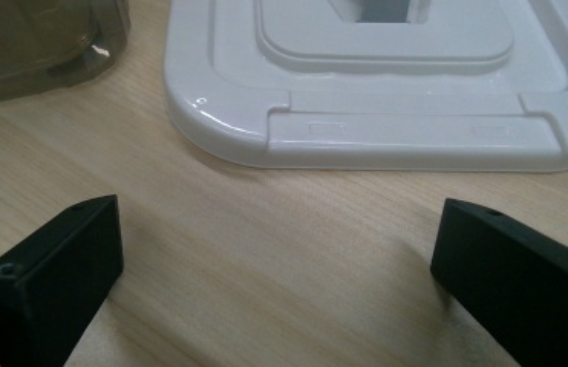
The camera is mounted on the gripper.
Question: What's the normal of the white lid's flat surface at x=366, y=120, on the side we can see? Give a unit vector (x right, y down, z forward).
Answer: (0.13, -0.44, -0.89)

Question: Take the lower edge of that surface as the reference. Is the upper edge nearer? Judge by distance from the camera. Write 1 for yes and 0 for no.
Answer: 0

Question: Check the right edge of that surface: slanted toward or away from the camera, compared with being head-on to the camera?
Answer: Away.

